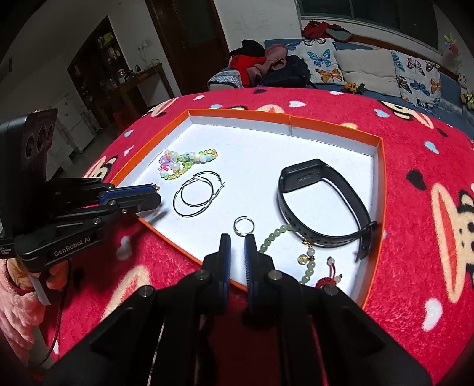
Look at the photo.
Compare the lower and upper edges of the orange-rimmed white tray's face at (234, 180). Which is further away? Upper
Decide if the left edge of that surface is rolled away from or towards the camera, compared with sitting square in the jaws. Away
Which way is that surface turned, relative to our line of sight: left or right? Left
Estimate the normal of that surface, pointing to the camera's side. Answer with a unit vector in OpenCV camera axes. (-0.23, -0.61, -0.76)
